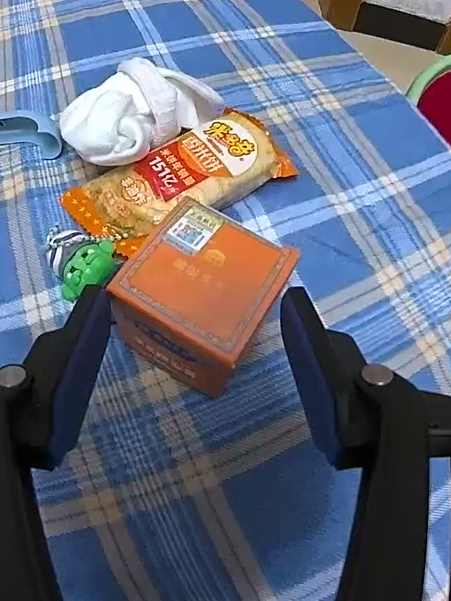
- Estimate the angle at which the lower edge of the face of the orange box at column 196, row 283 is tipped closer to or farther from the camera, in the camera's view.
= closer by 24 deg
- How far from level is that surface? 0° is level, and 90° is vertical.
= 1 deg
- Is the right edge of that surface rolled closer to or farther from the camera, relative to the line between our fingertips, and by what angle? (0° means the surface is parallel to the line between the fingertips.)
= farther by 2 deg
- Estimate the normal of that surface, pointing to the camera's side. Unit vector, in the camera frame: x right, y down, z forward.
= x=0.11, y=-0.37, z=-0.92
